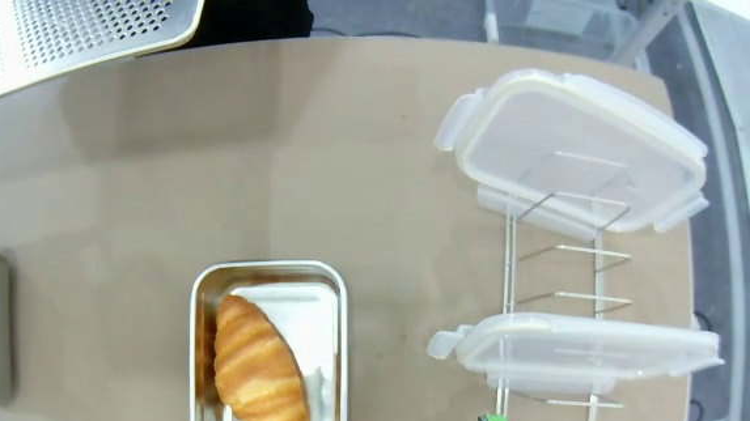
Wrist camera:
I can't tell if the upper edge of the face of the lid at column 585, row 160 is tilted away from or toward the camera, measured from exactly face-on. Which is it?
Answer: Toward.
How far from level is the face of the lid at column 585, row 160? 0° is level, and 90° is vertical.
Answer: 79 degrees.
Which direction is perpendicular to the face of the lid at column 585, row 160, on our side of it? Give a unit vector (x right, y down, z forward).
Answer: (-0.18, 0.89, -0.42)
